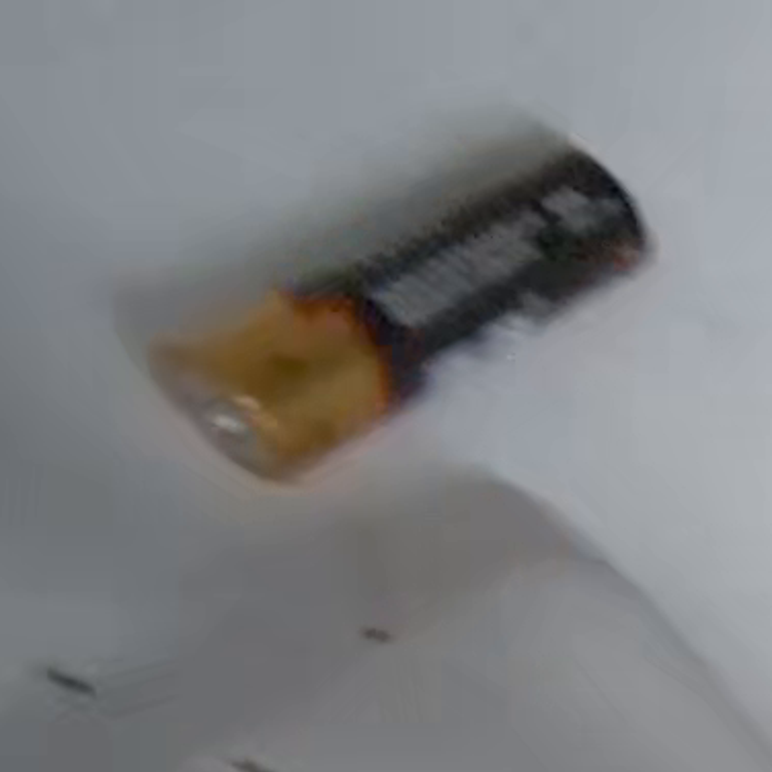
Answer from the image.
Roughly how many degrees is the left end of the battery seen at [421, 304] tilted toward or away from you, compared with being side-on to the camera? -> toward by 28 degrees
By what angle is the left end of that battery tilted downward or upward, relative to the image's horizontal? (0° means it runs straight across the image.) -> down by 30 degrees
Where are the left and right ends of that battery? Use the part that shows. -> [201, 429] and [624, 188]
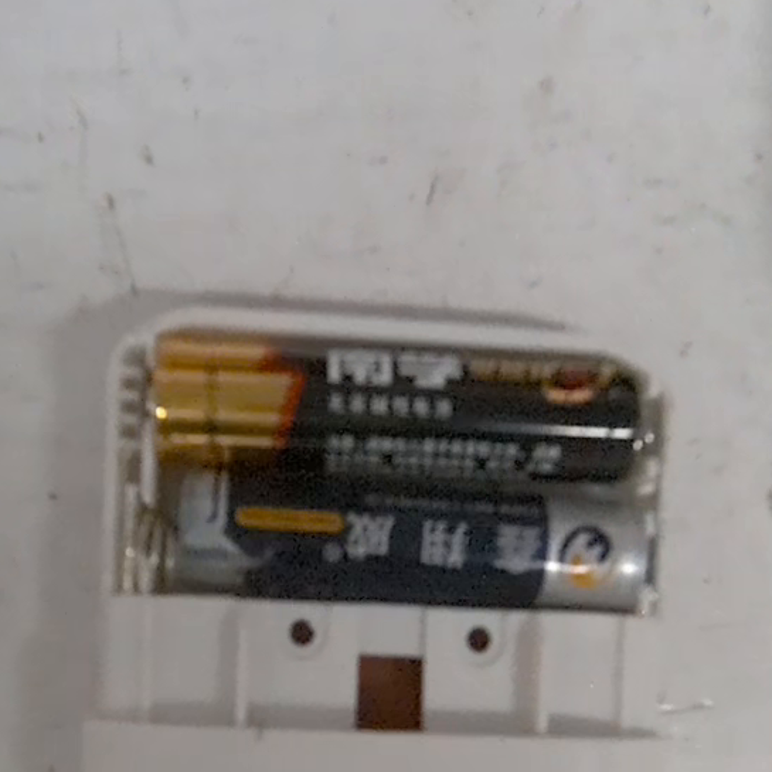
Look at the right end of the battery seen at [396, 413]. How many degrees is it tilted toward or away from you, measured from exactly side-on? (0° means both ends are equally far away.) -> away by 7 degrees
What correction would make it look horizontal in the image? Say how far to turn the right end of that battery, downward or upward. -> turn it up by 4 degrees
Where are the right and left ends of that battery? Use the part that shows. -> [645, 431] and [150, 395]
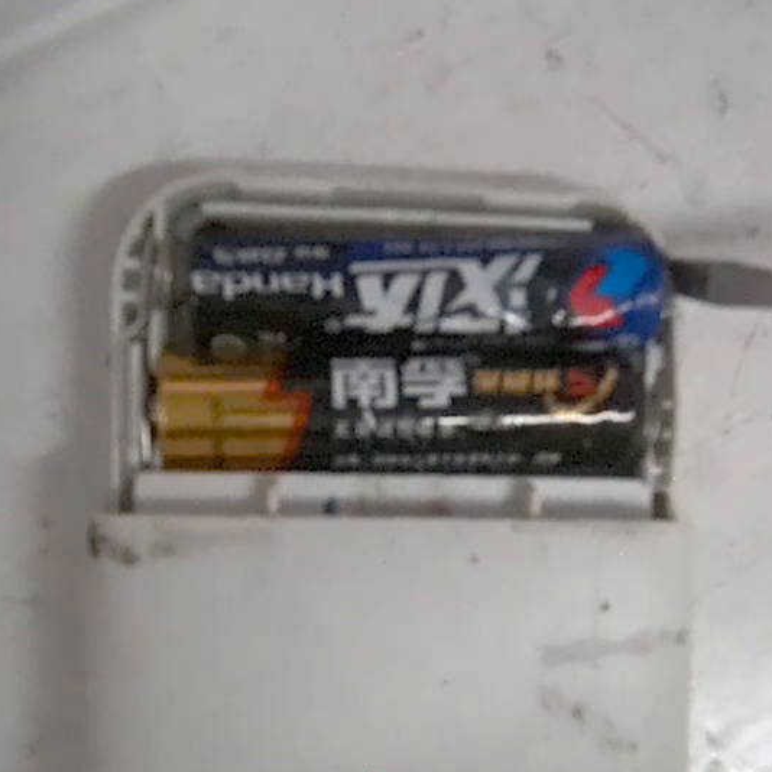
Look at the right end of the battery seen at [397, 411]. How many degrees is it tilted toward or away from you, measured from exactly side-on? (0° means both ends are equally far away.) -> away by 6 degrees
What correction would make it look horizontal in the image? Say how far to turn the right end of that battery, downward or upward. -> turn it down by 3 degrees
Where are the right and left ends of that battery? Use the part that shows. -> [645, 397] and [151, 426]
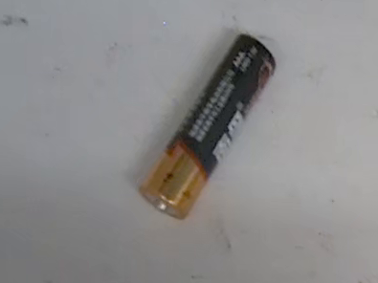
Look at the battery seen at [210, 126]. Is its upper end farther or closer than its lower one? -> farther
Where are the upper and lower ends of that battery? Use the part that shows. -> [262, 43] and [158, 209]
